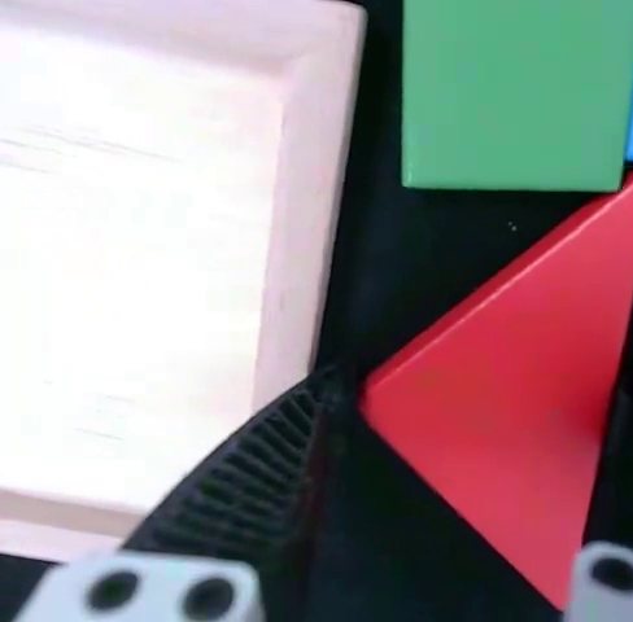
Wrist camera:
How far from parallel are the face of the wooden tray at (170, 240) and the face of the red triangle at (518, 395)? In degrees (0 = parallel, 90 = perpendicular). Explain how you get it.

Normal (right, down, forward): [-0.20, 0.36, -0.91]
Other normal: [-0.18, 0.34, -0.92]
Result: 2°

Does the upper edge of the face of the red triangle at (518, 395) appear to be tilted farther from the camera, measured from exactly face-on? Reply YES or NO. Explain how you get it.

Normal (right, down, forward): [-0.18, 0.34, -0.92]
Result: NO

